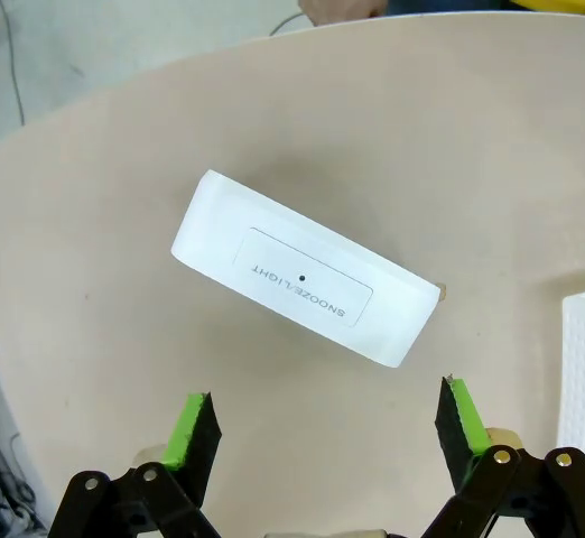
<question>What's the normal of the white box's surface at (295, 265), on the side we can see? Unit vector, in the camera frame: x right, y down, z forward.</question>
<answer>(-0.06, 0.11, -0.99)</answer>
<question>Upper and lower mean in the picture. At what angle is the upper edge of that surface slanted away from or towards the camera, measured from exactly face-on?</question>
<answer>6° towards the camera.</answer>
